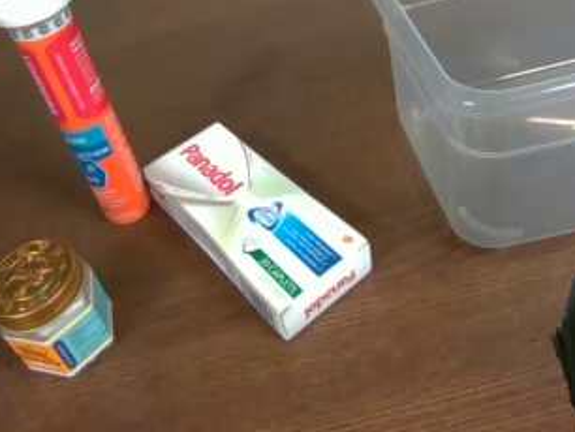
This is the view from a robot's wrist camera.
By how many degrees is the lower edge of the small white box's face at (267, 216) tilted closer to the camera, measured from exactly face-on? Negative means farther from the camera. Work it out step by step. Normal (right, down, forward): [-0.14, -0.63, -0.76]
Result: 40
